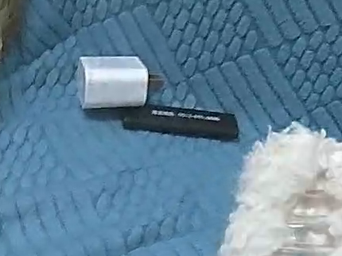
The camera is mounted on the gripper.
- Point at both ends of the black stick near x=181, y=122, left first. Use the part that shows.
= x=122, y=116 and x=240, y=128
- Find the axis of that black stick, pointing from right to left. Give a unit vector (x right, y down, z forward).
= [-0.97, -0.10, -0.23]
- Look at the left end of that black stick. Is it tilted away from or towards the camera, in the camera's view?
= Towards.
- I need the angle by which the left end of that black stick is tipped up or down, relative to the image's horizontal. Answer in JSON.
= {"direction": "up", "degrees": 6}
